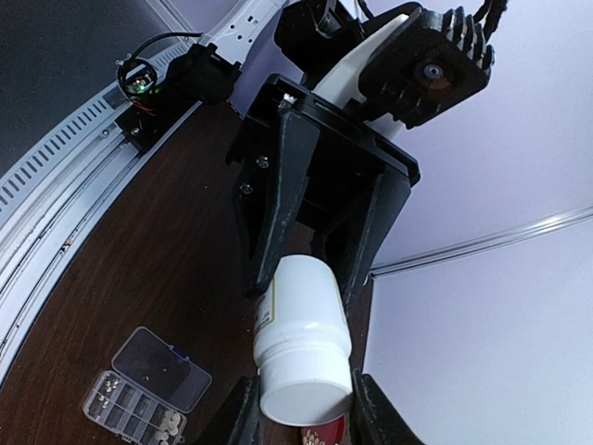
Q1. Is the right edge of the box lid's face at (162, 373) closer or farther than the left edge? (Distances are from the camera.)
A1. Farther

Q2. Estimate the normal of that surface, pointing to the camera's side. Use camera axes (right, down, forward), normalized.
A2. x=0.79, y=-0.27, z=-0.55

